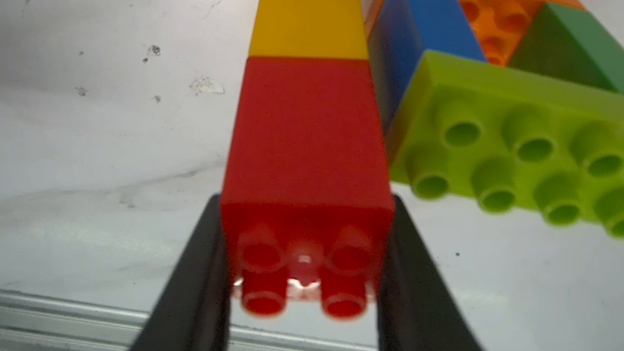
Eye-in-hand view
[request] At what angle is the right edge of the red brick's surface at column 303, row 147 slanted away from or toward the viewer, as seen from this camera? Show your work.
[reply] Normal (right, down, forward): (0.03, -0.61, -0.79)
Result: Away by 1°
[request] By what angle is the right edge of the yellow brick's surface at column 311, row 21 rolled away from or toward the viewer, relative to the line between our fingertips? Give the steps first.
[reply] Normal (right, down, forward): (0.03, -0.62, -0.79)
Line between the fingertips: (1.00, 0.01, 0.02)
Result: 0°
